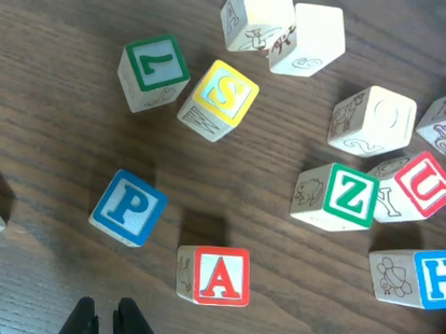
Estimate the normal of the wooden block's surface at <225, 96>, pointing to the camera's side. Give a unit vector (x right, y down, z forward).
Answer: x=0.36, y=-0.17, z=-0.92
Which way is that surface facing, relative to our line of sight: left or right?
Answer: right
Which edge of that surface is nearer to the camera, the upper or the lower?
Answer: lower
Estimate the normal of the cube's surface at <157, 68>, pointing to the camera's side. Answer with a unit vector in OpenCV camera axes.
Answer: x=0.37, y=-0.19, z=-0.91
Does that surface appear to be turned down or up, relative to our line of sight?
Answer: up
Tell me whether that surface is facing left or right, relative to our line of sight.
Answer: right
